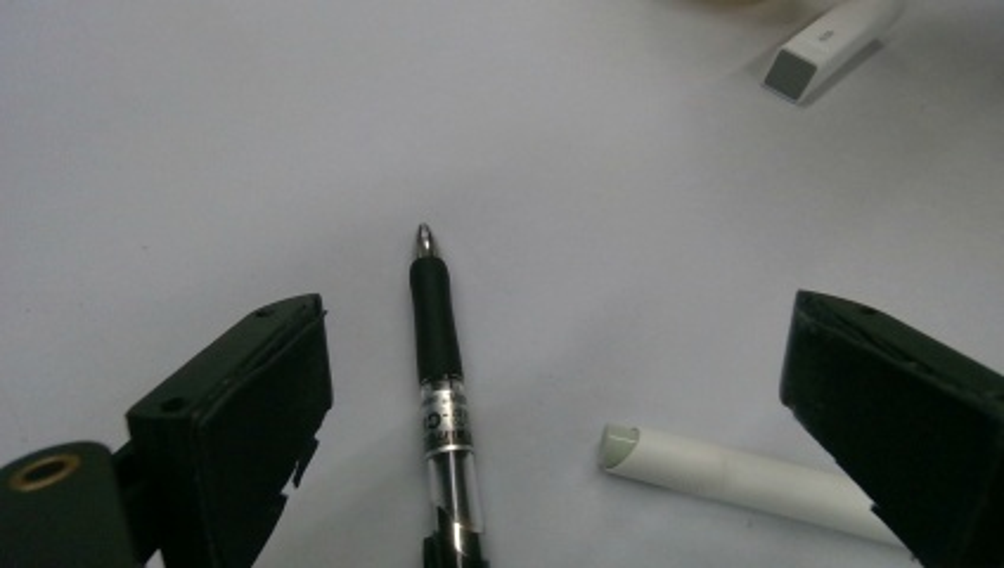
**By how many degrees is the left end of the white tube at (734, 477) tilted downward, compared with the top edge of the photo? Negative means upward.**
-15

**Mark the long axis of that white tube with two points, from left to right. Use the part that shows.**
(602, 442) and (902, 522)

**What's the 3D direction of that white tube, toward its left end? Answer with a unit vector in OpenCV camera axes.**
(-0.97, -0.24, 0.07)

